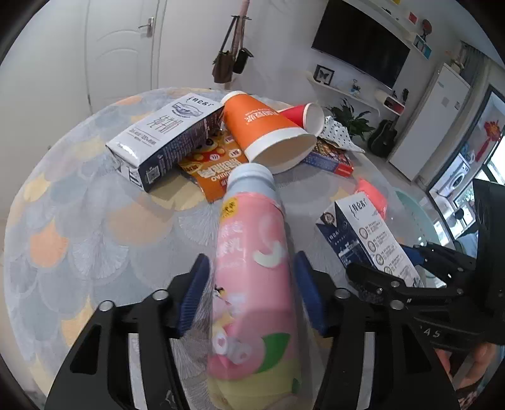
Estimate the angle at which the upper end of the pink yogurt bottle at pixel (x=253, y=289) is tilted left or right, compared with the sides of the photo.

Left by 3 deg

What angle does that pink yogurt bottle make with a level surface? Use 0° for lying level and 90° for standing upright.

3 deg

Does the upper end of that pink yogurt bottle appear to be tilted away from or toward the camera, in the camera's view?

Away

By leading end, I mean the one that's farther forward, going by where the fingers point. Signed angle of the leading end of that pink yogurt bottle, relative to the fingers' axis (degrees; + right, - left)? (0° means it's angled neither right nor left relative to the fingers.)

-3

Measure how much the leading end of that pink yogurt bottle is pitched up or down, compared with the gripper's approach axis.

Up by 36 deg

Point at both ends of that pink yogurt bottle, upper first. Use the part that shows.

(x=246, y=163) and (x=260, y=409)

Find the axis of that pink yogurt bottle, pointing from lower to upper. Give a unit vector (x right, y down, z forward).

x=-0.05, y=-0.77, z=0.64

